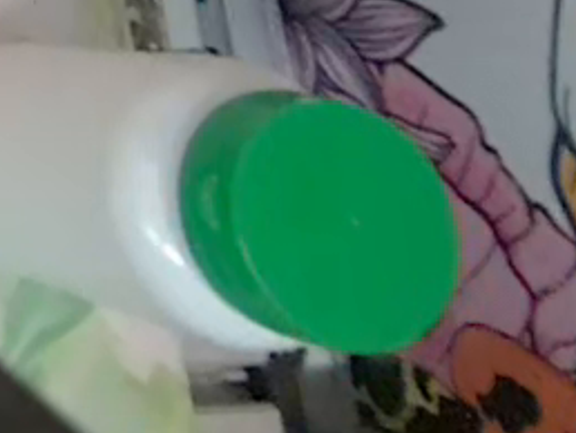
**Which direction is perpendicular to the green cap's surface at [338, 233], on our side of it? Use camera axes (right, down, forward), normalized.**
(0.56, 0.06, -0.83)

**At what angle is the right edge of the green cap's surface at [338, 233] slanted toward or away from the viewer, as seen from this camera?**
Away by 35 degrees

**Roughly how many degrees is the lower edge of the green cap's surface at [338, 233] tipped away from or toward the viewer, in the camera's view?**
Away by 5 degrees

